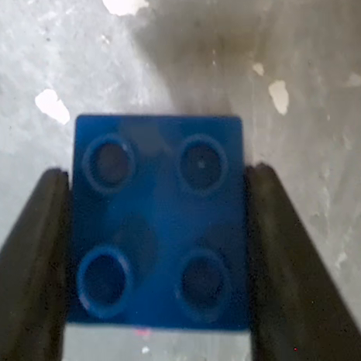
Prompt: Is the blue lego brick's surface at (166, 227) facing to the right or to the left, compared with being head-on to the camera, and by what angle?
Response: 1 degree right

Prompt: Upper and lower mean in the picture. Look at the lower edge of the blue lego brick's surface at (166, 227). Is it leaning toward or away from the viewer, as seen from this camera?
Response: Away

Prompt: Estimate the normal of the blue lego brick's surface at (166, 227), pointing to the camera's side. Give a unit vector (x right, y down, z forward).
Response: x=0.04, y=0.20, z=-0.98

